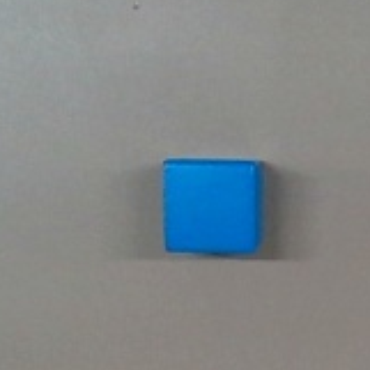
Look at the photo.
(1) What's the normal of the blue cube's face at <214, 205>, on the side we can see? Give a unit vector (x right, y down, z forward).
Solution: (-0.10, 0.05, -0.99)
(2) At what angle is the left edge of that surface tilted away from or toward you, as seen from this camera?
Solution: away by 4 deg
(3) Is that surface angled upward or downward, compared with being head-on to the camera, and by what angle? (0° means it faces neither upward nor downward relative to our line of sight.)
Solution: down by 4 deg
